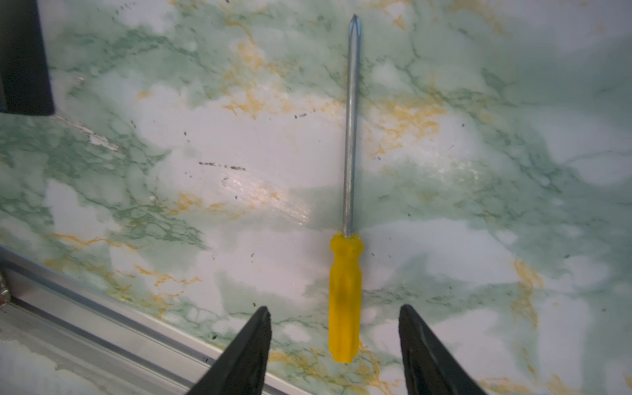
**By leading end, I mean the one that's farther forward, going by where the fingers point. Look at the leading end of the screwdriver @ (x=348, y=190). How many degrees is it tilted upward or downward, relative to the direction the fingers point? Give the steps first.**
Ends: upper (x=355, y=14); lower (x=342, y=362)
Axis, lower to upper (right, down, forward): [0.01, -0.98, -0.19]
Fingers: [0.03, -0.47, 0.88]
Result: Up by 73°.

